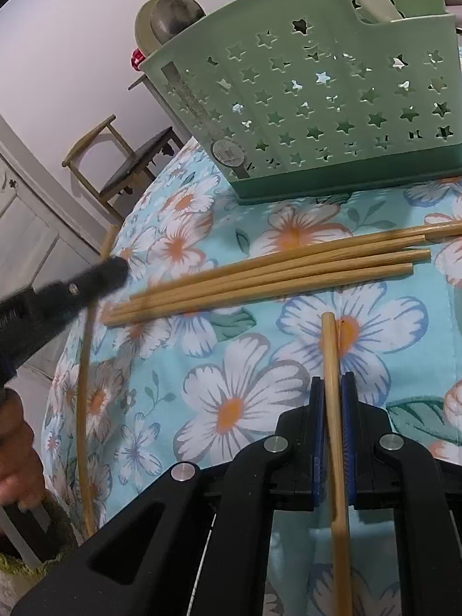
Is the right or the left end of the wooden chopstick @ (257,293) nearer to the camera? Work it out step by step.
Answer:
Ends: right (412,268); left (104,324)
Axis, left to right (right, down, forward): x=0.80, y=-0.13, z=-0.58
Result: Right.
